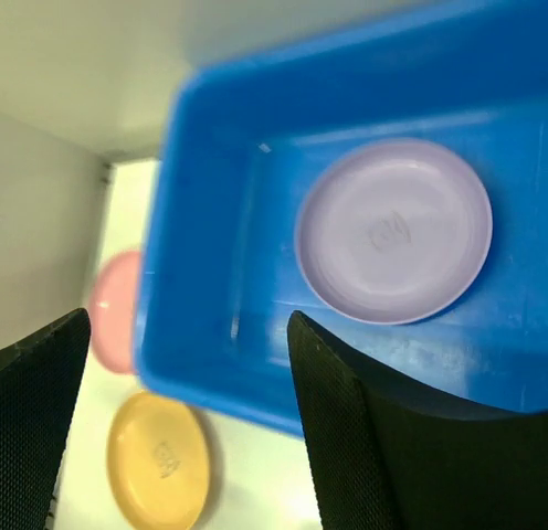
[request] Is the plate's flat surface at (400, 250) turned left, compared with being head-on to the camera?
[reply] yes
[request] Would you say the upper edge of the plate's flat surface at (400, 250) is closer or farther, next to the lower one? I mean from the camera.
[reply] farther
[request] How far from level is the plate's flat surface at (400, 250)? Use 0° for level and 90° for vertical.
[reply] 2 degrees
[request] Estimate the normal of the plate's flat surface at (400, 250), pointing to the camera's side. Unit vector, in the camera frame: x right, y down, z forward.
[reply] x=-0.52, y=-0.16, z=-0.84
